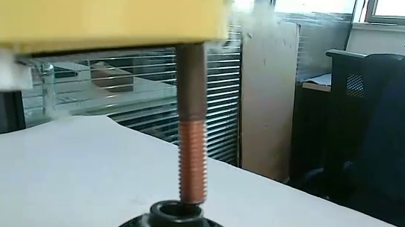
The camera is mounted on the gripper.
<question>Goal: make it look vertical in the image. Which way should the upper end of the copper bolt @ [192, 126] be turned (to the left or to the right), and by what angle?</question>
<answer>0°.</answer>
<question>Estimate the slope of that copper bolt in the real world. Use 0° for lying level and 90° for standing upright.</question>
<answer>79°.</answer>
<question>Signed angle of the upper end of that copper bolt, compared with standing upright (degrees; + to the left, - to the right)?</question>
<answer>4</answer>
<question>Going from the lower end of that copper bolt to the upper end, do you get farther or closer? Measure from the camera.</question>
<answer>Closer.</answer>
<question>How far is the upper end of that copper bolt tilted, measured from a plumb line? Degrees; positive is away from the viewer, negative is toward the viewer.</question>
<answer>10</answer>
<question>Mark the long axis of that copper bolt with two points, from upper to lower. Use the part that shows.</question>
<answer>[192, 43] and [193, 204]</answer>
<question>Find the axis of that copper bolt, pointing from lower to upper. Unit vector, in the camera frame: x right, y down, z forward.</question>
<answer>[-0.01, -1.00, -0.10]</answer>
